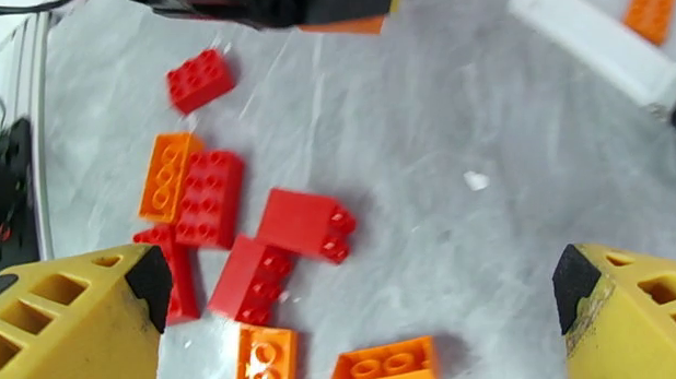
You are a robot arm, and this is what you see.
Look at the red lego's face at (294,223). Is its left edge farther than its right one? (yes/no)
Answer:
Yes.
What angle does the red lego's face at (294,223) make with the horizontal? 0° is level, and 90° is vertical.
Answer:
0°.
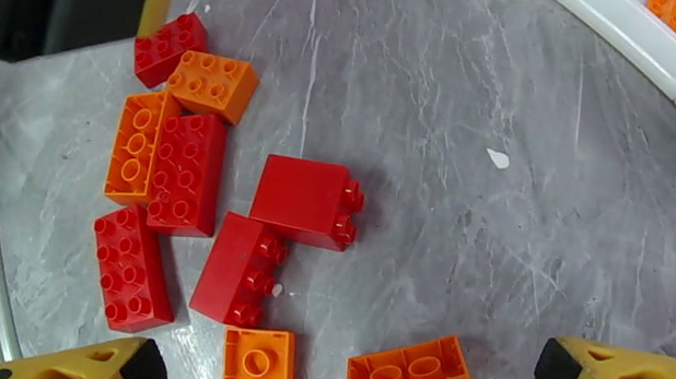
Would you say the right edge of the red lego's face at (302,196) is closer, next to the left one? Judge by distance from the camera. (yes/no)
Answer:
Yes.
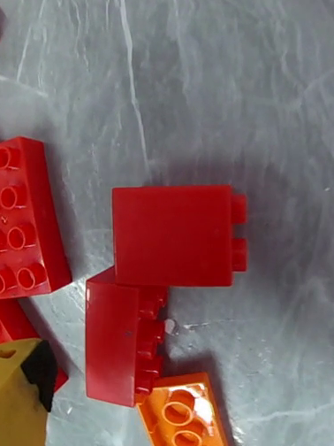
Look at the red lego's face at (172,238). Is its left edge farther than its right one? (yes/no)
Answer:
Yes.
